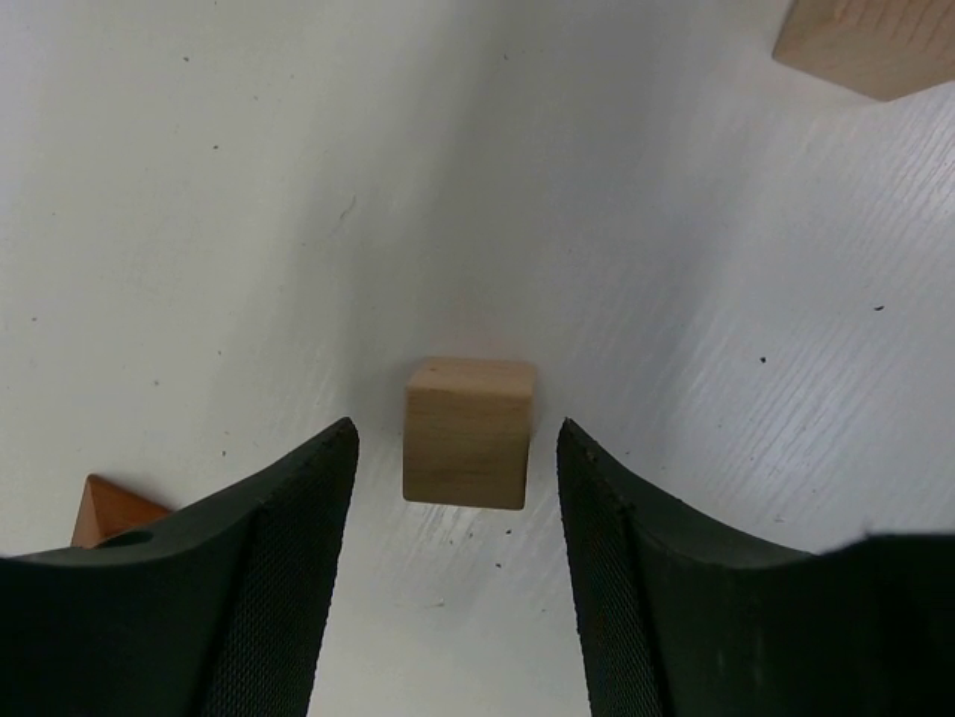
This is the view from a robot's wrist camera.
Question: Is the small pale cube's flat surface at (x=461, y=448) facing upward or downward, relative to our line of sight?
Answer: down

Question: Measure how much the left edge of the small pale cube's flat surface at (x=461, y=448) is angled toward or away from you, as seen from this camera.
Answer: away by 8°

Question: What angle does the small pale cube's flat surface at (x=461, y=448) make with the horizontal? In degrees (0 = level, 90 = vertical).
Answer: 1°

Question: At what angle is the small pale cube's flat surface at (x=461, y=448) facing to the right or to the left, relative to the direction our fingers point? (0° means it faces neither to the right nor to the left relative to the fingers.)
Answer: left by 7°

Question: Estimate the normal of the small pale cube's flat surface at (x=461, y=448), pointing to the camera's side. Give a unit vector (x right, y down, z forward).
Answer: x=-0.11, y=0.23, z=-0.97

